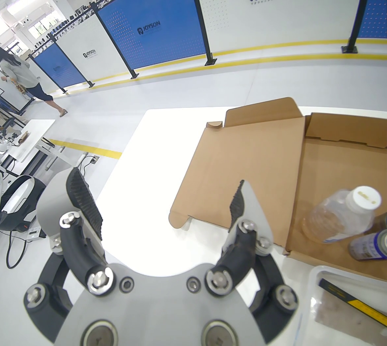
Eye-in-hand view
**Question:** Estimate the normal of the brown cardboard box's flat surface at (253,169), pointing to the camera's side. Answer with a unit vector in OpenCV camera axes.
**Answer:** x=-0.50, y=-0.48, z=-0.73

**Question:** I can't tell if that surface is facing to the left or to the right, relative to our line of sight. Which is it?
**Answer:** to the left

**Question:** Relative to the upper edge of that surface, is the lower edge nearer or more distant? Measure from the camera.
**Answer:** nearer

